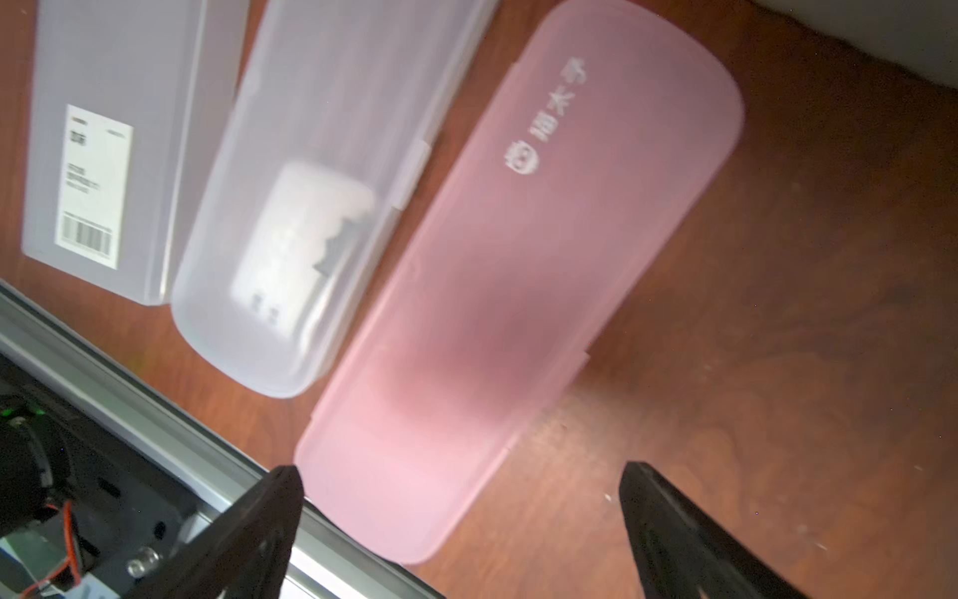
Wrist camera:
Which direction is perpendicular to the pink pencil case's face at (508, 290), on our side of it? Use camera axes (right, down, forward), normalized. [-0.11, 0.13, -0.99]
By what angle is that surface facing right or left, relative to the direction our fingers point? 8 degrees left
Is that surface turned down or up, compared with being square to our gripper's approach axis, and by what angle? 19 degrees up
